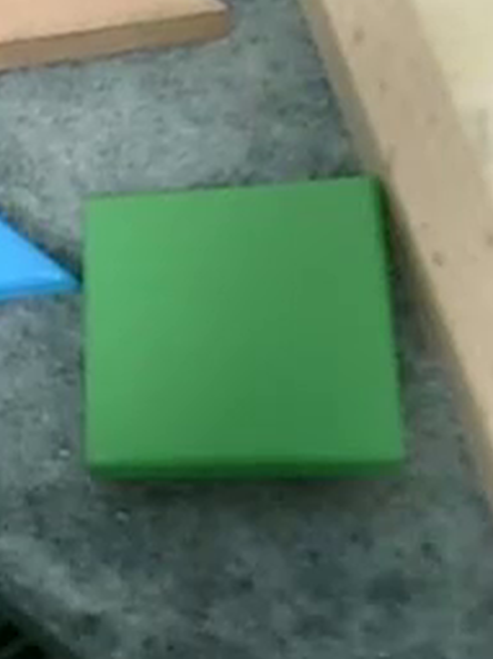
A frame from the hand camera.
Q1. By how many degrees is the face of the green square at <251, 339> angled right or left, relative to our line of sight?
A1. Right by 4 degrees

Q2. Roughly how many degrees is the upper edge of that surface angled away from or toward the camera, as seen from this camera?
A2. Away by 17 degrees

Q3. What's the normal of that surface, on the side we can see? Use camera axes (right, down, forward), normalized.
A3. (0.07, -0.29, -0.95)

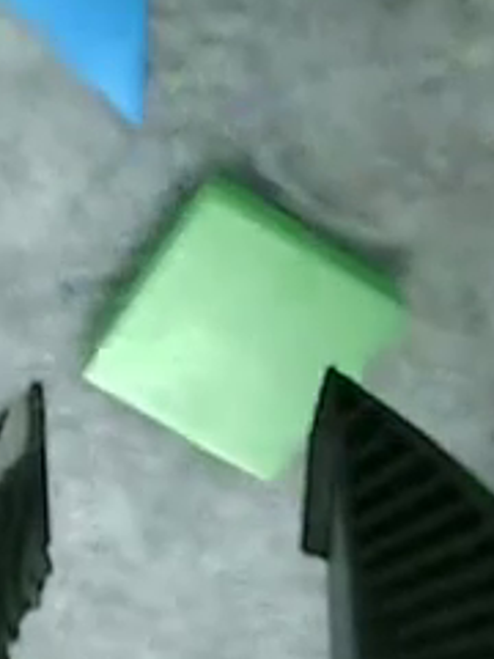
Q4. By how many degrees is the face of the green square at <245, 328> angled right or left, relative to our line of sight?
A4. Right by 3 degrees

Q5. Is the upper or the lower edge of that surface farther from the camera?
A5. Lower

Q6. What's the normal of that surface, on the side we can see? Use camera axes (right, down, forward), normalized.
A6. (0.06, 0.30, -0.95)

